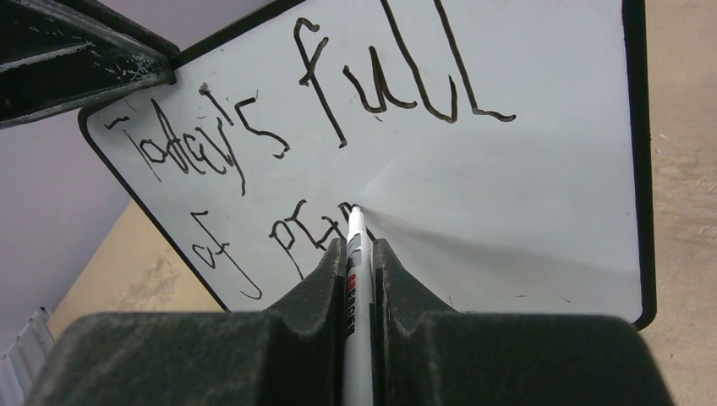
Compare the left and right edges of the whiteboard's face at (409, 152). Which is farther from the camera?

The left edge

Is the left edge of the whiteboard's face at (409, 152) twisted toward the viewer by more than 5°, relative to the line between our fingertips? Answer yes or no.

No

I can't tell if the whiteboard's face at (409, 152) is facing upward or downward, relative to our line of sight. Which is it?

Downward

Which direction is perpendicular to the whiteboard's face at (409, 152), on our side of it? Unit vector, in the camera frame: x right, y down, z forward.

[-0.32, 0.56, -0.76]

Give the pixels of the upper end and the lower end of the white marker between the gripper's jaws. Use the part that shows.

(358, 205) and (359, 405)

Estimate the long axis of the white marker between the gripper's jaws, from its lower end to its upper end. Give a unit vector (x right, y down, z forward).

[0.00, -0.34, 0.94]

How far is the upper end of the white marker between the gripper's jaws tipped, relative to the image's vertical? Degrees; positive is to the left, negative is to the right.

0

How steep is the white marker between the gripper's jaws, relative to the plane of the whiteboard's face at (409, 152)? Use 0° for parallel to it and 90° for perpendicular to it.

65°

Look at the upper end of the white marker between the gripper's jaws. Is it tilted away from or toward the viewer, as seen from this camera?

Away from the viewer

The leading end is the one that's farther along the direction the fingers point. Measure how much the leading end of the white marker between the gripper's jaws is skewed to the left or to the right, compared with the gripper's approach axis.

1° to the left

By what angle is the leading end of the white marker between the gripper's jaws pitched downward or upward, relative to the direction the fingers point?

26° downward

